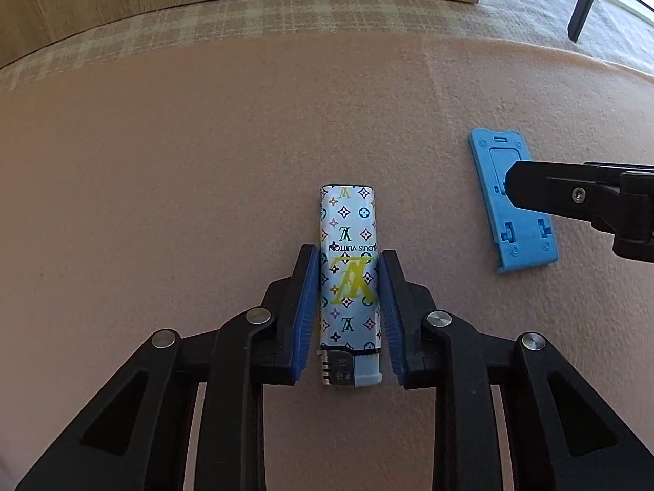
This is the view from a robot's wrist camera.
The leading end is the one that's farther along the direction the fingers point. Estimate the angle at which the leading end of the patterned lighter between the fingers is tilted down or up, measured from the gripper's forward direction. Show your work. Ends: upper (348, 184); lower (349, 386)
Axis, lower to upper (right, down, forward): [0.02, -0.98, 0.21]
Fingers: [0.05, -0.47, 0.88]
Result: Up by 49°
